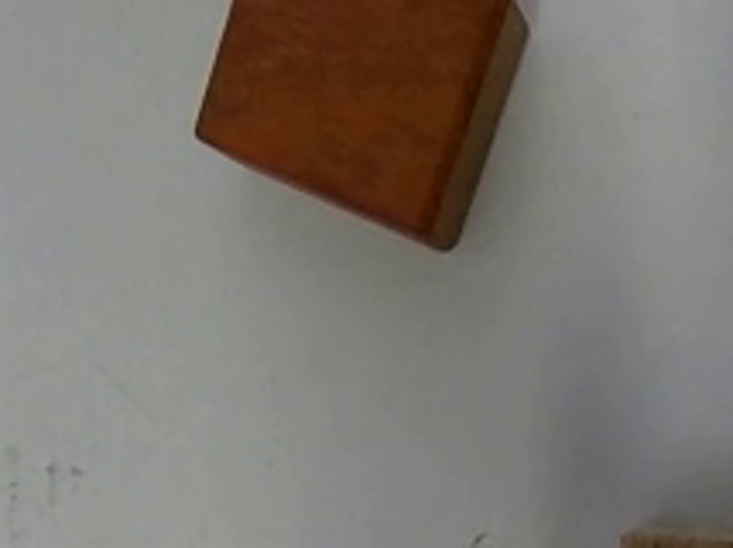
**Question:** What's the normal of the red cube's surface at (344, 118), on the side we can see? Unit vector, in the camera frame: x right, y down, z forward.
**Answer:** x=-0.26, y=-0.12, z=-0.96

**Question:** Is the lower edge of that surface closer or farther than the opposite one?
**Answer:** closer

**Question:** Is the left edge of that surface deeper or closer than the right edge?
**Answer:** deeper

